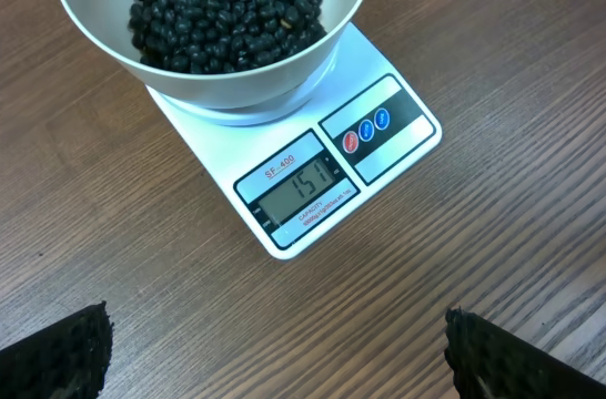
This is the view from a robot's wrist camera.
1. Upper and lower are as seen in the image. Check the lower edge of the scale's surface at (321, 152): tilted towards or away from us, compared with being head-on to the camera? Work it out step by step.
Normal (right, down, forward): x=0.11, y=-0.16, z=-0.98
Result: towards us
